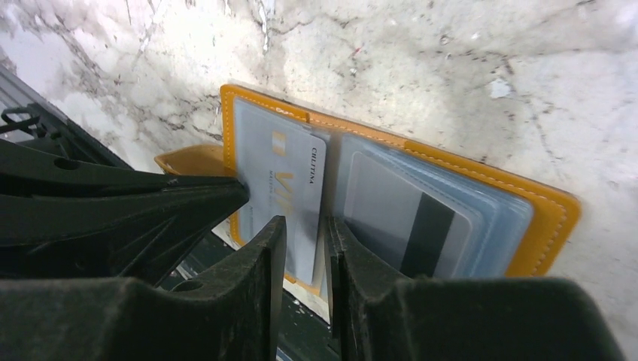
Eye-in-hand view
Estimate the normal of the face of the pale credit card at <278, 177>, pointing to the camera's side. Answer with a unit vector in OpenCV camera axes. x=-0.60, y=0.33, z=-0.73
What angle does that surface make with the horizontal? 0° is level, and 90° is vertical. 1 deg
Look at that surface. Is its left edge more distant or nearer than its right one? more distant
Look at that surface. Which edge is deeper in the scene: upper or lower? lower
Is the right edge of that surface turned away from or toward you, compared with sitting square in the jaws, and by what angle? 37 deg toward
